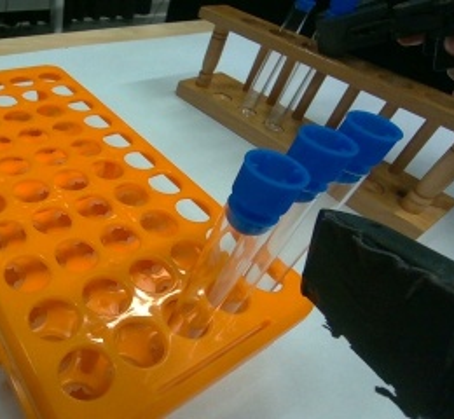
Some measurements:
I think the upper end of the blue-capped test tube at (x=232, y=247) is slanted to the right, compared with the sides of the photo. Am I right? yes
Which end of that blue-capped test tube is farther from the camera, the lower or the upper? lower
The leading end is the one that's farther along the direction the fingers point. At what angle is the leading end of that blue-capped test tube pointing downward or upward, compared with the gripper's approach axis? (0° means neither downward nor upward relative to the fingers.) down by 59°
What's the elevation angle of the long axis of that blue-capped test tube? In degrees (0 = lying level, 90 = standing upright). 84°
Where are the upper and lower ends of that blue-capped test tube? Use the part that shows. (x=285, y=155) and (x=181, y=335)
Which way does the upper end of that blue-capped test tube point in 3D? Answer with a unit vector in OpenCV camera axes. x=0.31, y=-0.66, z=-0.68
